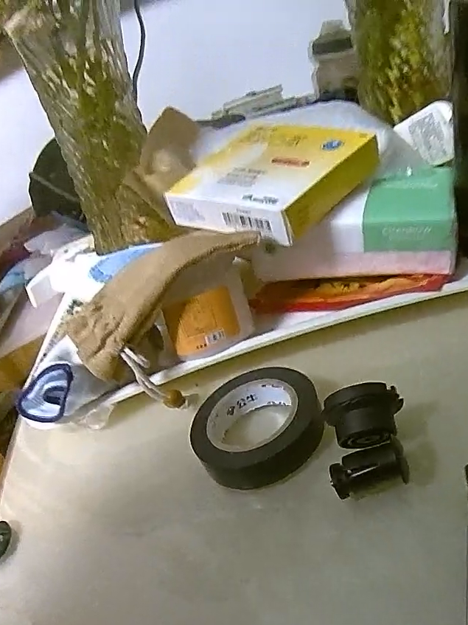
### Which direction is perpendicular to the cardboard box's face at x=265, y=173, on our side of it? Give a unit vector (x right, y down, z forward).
[-0.34, -0.69, -0.64]

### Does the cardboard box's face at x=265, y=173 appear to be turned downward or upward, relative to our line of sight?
up

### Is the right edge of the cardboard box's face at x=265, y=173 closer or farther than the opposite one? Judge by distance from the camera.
closer

